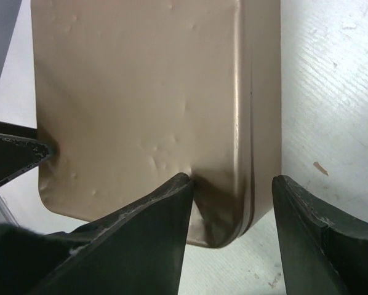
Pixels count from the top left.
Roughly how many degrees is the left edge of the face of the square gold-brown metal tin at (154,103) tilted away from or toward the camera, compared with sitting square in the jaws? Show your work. Normal (right, down, forward): [-0.60, 0.06, -0.80]
Line between the fingertips: [0.98, 0.00, -0.19]
Result: 26 deg away
